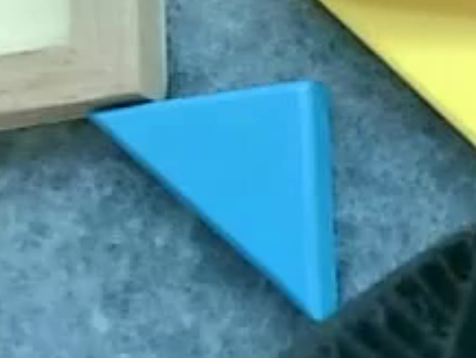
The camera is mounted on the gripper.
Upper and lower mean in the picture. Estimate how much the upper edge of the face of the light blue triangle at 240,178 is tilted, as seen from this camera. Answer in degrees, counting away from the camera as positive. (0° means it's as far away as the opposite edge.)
7

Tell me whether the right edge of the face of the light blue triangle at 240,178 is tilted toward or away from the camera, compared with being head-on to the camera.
toward the camera

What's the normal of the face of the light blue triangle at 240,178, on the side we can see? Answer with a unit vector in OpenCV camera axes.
(-0.36, -0.12, -0.92)

